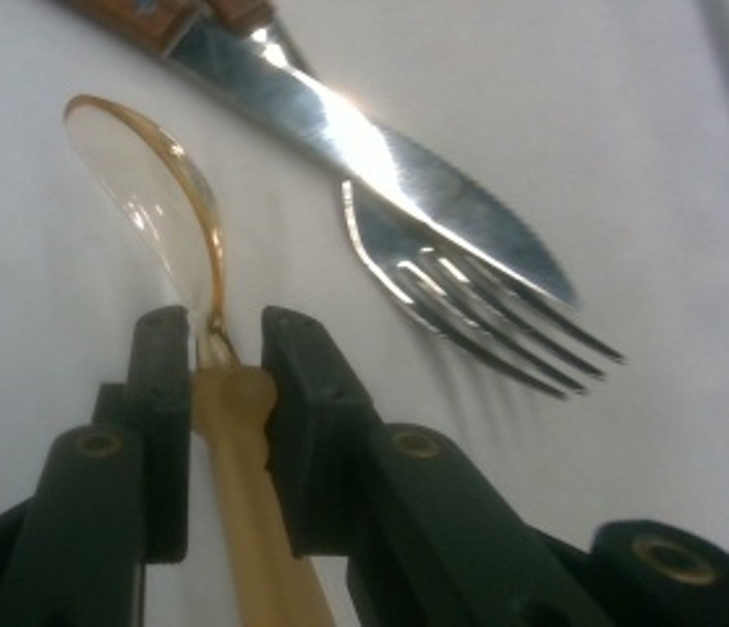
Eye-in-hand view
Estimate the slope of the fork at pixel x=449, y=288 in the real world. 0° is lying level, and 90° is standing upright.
1°
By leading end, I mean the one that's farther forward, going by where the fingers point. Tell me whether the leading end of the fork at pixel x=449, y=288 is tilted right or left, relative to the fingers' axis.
Left
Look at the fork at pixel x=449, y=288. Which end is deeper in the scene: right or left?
Right
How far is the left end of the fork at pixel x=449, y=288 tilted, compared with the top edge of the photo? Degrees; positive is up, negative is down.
36
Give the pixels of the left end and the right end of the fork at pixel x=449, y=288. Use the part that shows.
x=329, y=201 and x=590, y=391
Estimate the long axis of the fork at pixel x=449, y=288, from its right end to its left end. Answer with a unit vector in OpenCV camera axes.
[-0.78, -0.61, -0.16]
